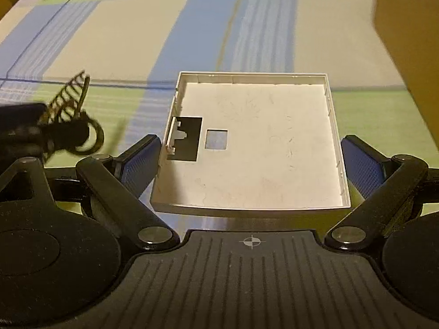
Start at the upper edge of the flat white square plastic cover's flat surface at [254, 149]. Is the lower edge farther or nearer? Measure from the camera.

nearer

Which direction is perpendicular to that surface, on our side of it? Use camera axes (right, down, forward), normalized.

[-0.06, -0.49, -0.87]

